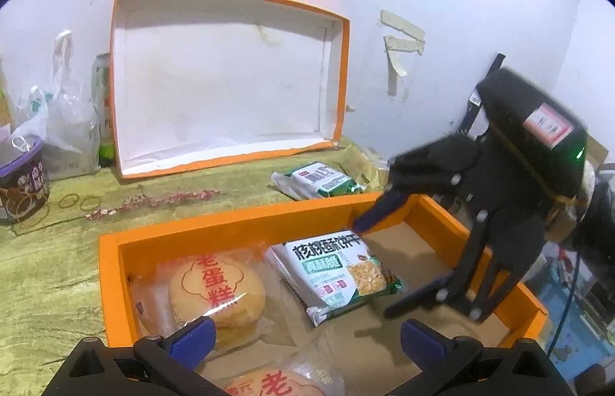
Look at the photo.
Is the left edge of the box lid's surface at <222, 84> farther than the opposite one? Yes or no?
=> No.
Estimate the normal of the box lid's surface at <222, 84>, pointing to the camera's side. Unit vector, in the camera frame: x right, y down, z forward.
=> [0.65, 0.34, -0.68]
